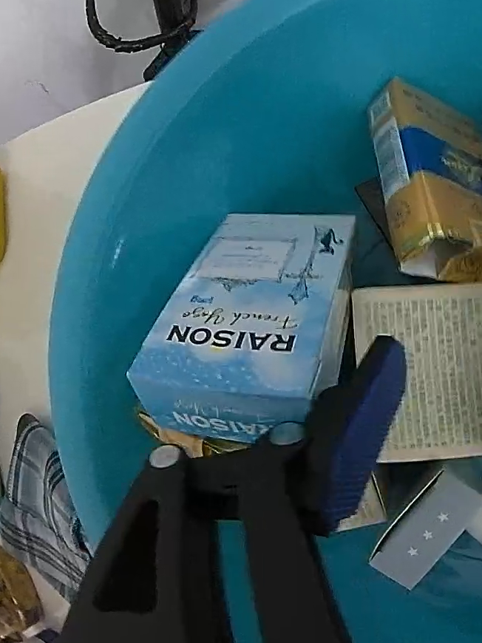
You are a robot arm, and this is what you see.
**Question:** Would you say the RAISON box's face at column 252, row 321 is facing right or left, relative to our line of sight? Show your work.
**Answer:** Normal (right, down, forward): (-0.20, -0.76, -0.62)
Result: Left.

